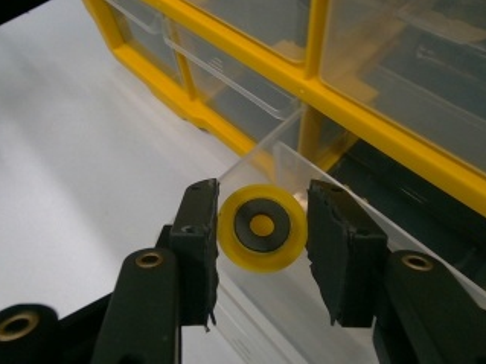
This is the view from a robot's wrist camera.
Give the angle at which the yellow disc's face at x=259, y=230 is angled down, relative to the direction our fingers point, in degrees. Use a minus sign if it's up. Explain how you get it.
Normal (right, down, forward): [0.01, -0.27, -0.96]
Fingers: [-0.04, -0.31, 0.95]
Result: -34
